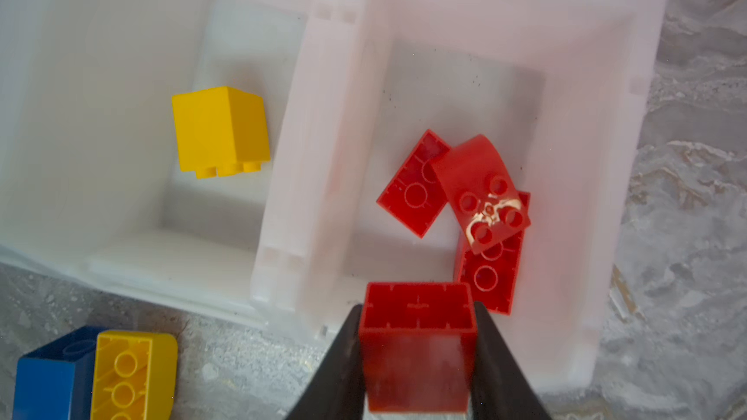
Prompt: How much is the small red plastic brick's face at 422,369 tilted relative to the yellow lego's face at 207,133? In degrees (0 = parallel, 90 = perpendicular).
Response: 15°

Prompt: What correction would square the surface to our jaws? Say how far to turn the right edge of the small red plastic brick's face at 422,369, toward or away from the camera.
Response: 0°

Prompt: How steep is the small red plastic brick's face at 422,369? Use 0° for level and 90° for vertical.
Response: 16°

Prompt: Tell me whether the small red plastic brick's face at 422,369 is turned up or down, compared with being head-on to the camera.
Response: down

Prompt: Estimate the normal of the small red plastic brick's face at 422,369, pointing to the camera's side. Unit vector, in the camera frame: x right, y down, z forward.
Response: (-0.14, 0.42, -0.90)

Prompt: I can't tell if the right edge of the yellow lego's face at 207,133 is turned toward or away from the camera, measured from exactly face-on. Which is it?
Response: toward the camera

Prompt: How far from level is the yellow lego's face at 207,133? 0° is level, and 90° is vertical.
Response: 5°

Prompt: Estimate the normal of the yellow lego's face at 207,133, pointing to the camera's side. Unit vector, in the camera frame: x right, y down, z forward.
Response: (-0.21, 0.18, -0.96)

